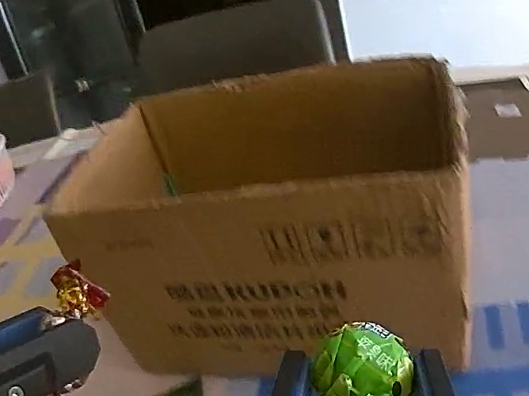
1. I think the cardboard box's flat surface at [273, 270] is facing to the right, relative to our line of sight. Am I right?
No.
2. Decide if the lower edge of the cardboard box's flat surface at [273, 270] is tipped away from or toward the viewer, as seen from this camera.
Away.
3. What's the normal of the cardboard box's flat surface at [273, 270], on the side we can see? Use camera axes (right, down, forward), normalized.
[-0.23, 0.61, -0.76]
